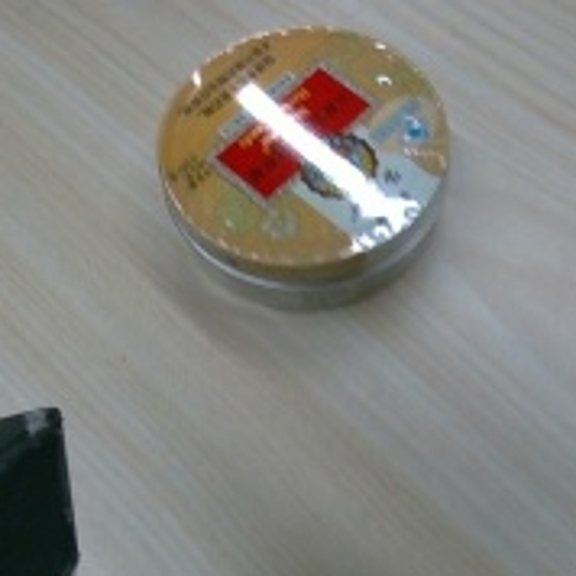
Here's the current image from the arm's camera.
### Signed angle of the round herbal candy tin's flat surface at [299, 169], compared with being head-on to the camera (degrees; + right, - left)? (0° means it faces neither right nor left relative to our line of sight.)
-5

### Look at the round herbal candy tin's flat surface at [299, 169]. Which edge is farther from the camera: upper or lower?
upper

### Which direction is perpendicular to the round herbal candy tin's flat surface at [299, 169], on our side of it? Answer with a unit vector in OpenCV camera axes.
[-0.10, -0.43, -0.90]

